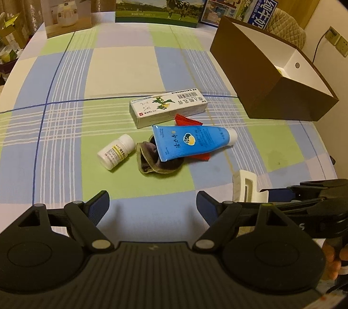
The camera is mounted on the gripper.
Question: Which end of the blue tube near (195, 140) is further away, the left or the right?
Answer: right

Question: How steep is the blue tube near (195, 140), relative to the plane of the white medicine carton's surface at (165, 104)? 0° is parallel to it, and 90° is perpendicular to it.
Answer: 6 deg

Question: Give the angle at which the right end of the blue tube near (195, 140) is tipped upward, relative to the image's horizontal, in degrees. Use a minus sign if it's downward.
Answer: 7

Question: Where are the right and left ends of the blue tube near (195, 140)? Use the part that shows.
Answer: (237, 135) and (154, 145)

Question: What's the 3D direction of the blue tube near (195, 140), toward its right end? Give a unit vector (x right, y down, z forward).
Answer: x=0.88, y=-0.14, z=0.45

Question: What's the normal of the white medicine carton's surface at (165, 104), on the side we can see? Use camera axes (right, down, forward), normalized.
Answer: x=0.23, y=-0.47, z=-0.85

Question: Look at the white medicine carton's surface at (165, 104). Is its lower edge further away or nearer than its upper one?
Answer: nearer

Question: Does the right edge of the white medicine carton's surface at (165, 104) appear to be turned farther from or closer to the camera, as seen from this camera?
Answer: farther

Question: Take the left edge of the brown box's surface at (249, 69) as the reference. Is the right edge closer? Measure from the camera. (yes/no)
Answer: yes

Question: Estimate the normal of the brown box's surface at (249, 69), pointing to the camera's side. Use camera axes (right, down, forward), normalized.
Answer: x=-0.95, y=0.10, z=-0.28

